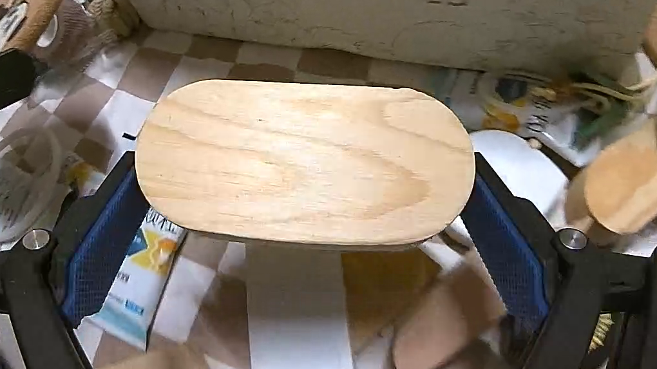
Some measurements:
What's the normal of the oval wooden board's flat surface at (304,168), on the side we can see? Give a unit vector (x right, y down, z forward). [0.00, -0.26, -0.97]
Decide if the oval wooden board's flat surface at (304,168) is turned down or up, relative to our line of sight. up
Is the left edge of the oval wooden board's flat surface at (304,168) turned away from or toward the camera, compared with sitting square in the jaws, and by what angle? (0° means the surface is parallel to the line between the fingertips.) 3 deg away
